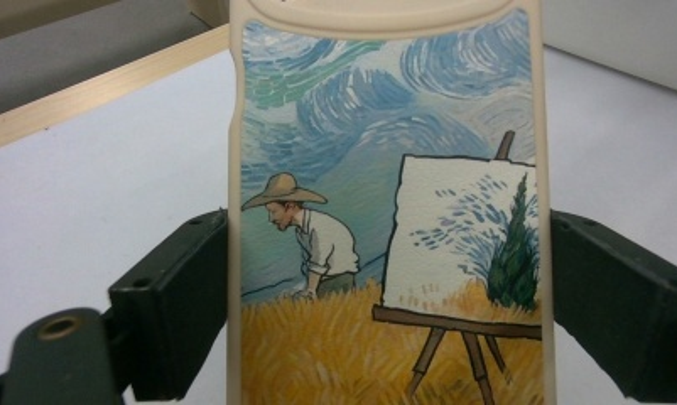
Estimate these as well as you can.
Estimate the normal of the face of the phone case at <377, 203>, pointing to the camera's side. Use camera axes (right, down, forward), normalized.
(-0.07, -0.09, -0.99)
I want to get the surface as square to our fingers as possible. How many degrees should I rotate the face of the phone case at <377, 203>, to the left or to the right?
Turn it to the right by 1°
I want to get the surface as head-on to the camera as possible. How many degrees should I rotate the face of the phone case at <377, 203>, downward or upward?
Turn it downward by 5°
